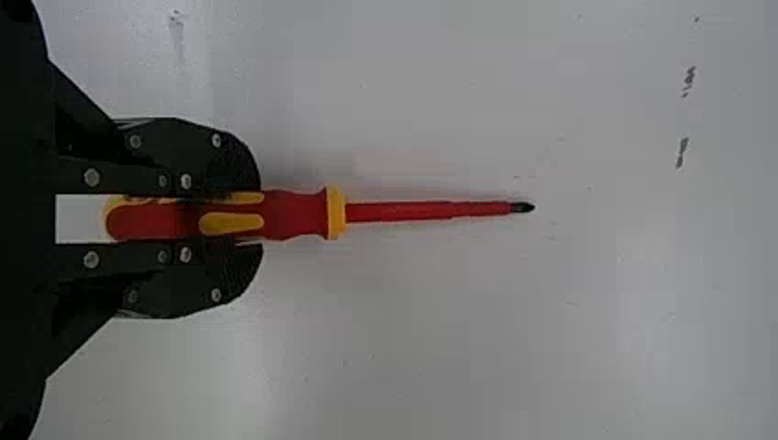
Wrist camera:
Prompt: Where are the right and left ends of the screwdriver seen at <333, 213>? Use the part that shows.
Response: <533, 207> and <105, 220>

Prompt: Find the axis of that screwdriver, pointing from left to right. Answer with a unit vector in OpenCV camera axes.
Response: (0.97, -0.03, 0.25)

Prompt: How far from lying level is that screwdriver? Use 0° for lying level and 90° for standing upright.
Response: 10°.

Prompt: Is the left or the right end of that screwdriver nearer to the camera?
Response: Left.

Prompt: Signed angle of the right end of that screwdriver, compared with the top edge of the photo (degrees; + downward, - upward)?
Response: -2

